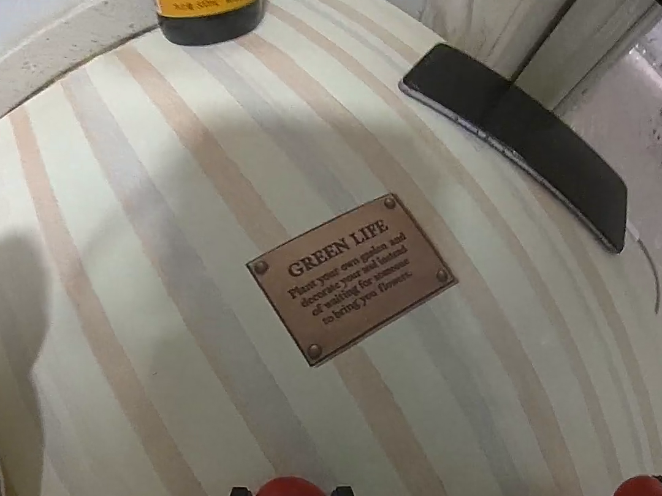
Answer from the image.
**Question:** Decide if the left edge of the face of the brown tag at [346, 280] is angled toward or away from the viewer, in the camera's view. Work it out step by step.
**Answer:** Normal (right, down, forward): [0.14, -0.40, -0.91]
Result: Toward the viewer

